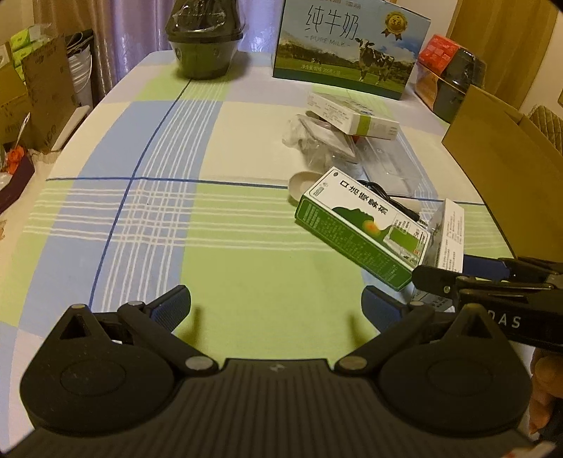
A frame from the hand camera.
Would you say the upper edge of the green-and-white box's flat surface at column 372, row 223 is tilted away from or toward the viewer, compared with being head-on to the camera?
Away
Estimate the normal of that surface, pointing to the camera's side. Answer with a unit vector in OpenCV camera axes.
[0.19, -0.58, -0.79]
